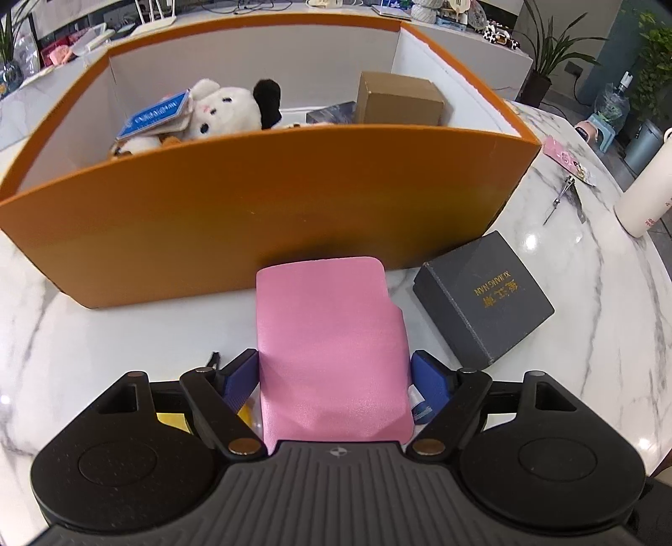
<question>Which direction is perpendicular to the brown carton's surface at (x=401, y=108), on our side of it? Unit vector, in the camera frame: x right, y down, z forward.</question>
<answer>[0.09, 0.85, -0.52]</answer>
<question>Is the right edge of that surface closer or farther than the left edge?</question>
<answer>farther</answer>
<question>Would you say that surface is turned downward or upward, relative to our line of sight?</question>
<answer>down</answer>
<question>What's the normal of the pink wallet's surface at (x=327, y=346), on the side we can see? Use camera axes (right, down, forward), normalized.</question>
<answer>[-0.02, -0.56, -0.83]</answer>
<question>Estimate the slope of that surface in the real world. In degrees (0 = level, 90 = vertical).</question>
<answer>7 degrees</answer>
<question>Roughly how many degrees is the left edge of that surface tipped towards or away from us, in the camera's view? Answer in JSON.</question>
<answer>{"direction": "away", "degrees": 3}</answer>
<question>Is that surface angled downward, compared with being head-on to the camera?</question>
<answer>no</answer>
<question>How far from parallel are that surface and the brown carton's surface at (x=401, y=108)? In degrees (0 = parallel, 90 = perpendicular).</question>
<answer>88 degrees</answer>
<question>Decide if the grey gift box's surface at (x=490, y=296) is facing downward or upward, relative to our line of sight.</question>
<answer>up</answer>
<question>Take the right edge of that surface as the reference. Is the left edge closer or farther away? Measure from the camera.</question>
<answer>closer</answer>
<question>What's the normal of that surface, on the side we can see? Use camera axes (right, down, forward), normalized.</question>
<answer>[0.08, -0.49, -0.87]</answer>
